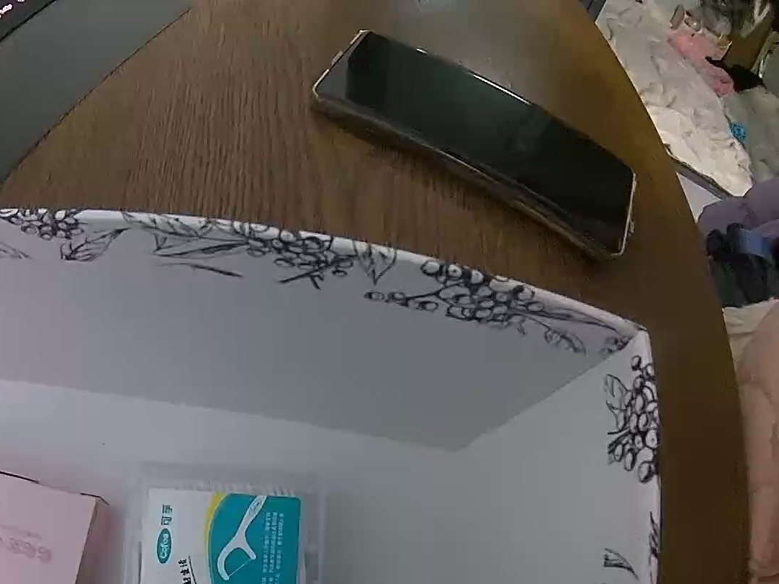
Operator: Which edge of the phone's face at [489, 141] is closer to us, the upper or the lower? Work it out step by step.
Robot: Normal (right, down, forward): [0.25, -0.48, -0.84]
Result: lower
